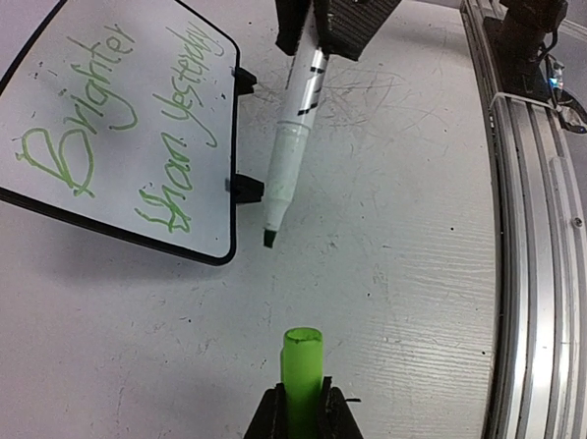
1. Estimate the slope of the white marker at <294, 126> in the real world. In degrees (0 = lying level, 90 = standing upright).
31°
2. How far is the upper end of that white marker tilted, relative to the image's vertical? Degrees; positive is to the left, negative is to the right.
-13
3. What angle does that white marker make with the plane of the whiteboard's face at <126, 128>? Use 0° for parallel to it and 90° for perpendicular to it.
33°
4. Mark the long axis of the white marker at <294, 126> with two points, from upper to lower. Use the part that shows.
<323, 6> and <268, 246>
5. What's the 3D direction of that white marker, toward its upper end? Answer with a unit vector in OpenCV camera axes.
(0.21, -0.97, -0.10)
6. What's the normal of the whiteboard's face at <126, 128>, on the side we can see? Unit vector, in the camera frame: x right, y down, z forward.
(0.77, -0.35, -0.54)
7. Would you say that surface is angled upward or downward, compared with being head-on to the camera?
up
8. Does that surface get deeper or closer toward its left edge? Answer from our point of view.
closer
